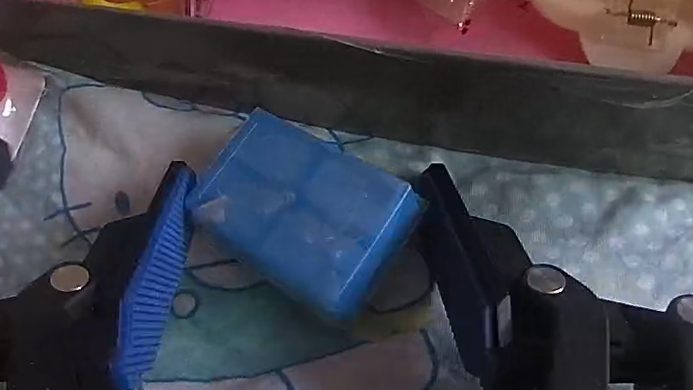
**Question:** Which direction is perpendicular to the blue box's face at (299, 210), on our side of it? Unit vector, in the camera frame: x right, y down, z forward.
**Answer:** [-0.14, -0.36, -0.92]

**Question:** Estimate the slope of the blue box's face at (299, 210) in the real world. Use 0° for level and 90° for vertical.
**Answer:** 5°

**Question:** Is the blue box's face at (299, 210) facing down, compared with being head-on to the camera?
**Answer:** no

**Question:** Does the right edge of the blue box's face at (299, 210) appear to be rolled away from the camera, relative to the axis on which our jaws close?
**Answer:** no

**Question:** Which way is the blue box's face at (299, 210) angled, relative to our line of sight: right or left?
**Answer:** left

